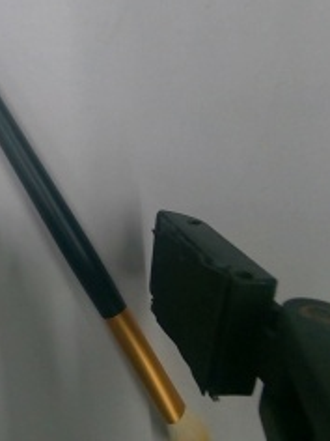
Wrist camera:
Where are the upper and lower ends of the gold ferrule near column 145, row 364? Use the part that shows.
column 115, row 314 and column 179, row 419

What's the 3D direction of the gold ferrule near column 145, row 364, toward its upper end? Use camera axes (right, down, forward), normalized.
[-0.49, -0.85, -0.20]

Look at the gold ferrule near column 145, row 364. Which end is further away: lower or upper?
Lower.

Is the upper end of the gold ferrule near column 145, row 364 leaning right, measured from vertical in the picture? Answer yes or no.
No.

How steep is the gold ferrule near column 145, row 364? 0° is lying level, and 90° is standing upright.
2 degrees.

